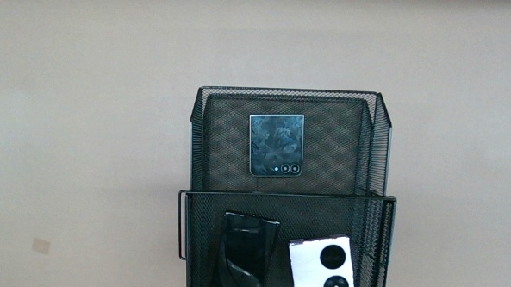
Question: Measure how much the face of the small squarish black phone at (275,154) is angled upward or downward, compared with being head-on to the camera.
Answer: 23° down

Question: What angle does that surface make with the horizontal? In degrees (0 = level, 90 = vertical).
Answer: 22°

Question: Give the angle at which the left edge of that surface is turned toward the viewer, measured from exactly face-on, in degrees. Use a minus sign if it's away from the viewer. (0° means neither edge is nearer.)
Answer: 5

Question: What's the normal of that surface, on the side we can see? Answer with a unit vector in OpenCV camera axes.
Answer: x=0.03, y=0.36, z=-0.93

